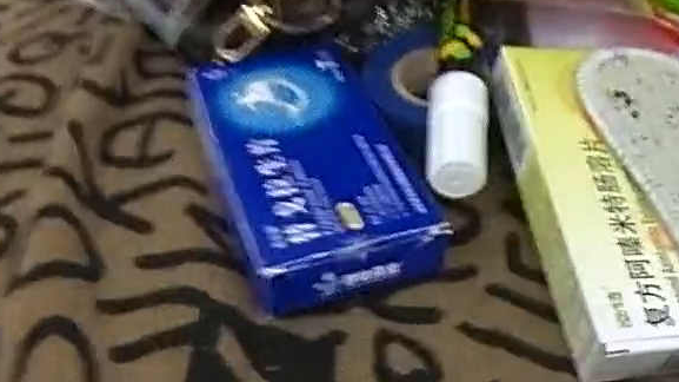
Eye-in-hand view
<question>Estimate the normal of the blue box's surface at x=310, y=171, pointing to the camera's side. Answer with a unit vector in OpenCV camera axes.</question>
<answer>x=0.00, y=-0.78, z=-0.63</answer>
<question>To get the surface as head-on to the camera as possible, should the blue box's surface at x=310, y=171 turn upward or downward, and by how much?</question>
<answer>Turn it 52° downward.</answer>
